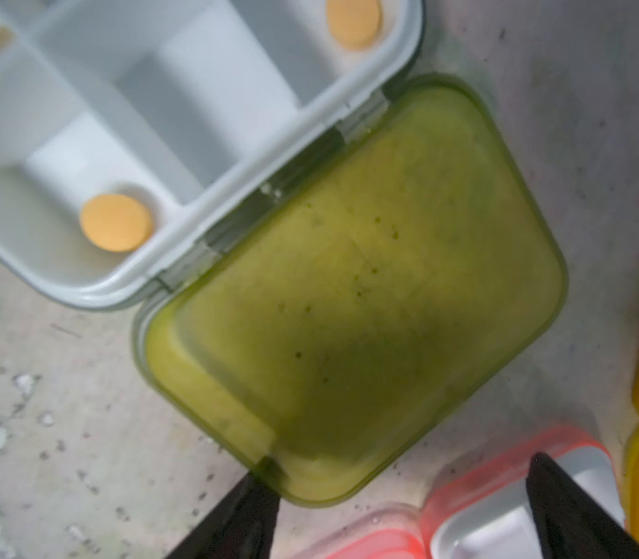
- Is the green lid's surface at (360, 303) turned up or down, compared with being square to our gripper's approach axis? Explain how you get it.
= Normal (right, down, forward): x=-0.02, y=0.23, z=-0.97
Fingers: x=0.22, y=-0.43, z=0.88
Result: up
